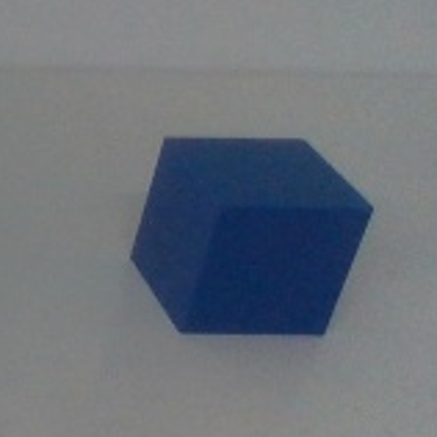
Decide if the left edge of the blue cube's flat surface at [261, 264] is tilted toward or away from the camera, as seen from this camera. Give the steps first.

Normal (right, down, forward): x=0.32, y=0.57, z=-0.75
Result: toward the camera

